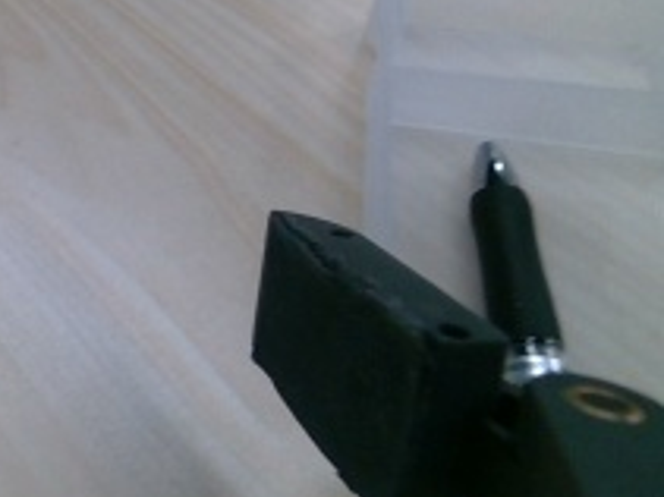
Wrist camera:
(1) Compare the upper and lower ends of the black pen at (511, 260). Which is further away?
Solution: The upper end.
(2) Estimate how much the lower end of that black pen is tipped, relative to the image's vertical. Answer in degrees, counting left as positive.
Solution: -14
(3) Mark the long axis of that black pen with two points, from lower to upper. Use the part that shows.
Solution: (543, 384) and (481, 144)
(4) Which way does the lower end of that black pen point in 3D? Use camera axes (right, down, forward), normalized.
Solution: x=0.03, y=0.78, z=-0.62
